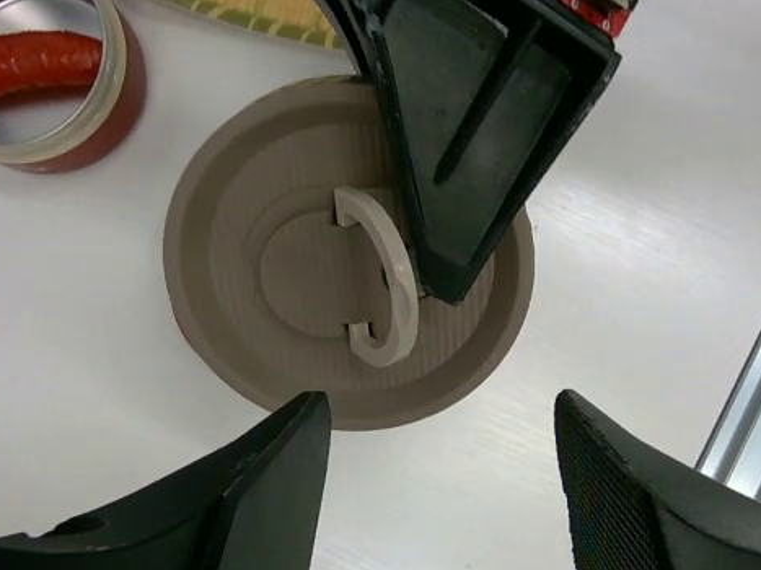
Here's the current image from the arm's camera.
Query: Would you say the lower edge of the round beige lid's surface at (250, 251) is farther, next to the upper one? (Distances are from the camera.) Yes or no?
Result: yes
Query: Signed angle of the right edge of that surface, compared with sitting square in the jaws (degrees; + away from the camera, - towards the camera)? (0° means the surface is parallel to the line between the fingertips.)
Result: 7
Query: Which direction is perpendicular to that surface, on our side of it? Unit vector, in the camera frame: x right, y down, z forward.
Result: x=0.03, y=0.28, z=-0.96
